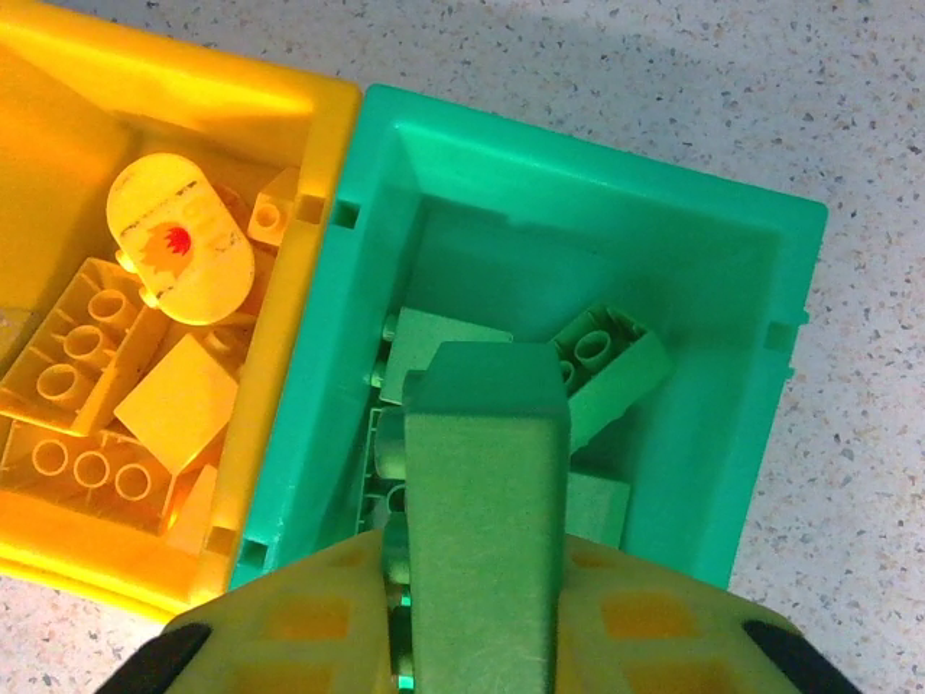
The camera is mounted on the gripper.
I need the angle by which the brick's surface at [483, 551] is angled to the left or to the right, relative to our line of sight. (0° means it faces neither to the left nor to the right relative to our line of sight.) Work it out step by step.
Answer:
Normal (right, down, forward): (-0.05, 0.24, -0.97)
Result: 1° to the left
